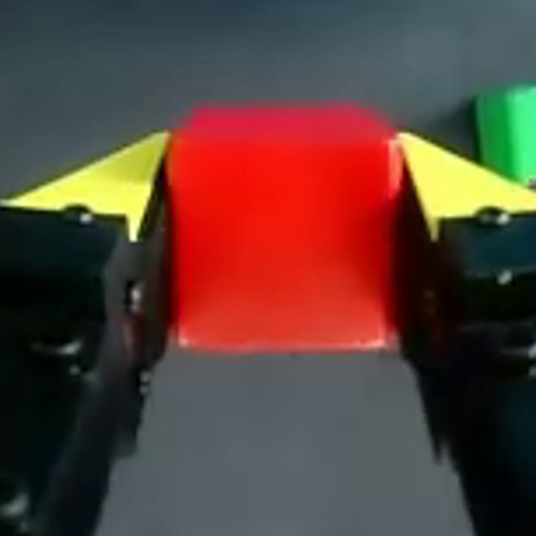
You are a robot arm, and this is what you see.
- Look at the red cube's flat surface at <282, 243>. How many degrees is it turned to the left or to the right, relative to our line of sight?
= to the left by 1°
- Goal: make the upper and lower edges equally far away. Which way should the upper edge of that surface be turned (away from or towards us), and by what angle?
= turn it away from us by 20°
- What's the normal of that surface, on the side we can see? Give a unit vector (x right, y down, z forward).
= x=-0.03, y=0.38, z=-0.93
